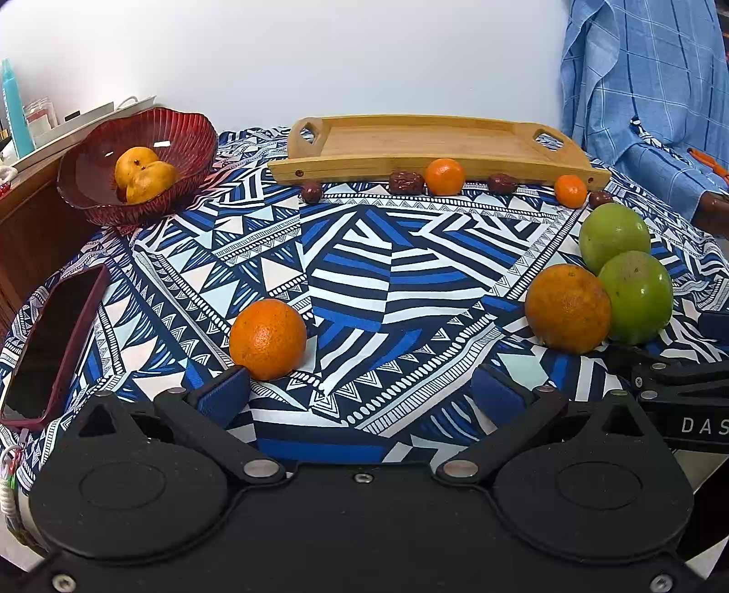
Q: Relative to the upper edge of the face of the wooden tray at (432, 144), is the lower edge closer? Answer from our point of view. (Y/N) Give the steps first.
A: Normal (right, down, forward): [-0.03, -0.77, -0.63]
Result: Y
